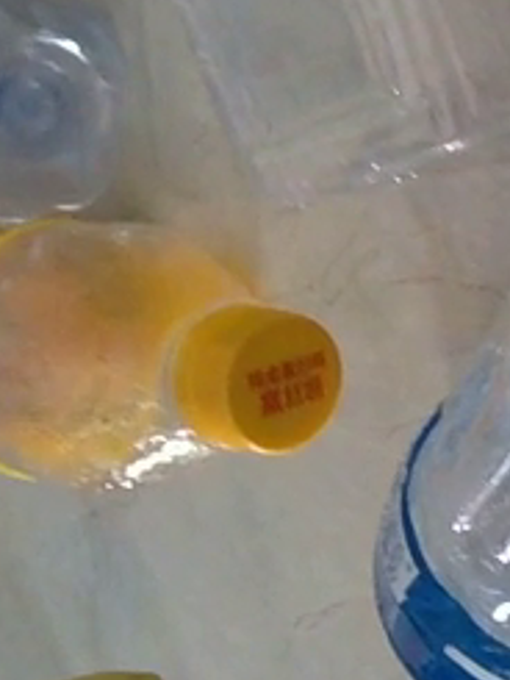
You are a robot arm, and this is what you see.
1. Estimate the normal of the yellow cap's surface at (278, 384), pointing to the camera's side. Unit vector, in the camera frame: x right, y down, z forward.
(0.54, 0.06, -0.84)
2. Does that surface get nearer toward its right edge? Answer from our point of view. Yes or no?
No
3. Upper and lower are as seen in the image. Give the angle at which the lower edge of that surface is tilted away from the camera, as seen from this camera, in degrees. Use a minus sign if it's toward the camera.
6
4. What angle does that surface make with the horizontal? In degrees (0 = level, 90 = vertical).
87°
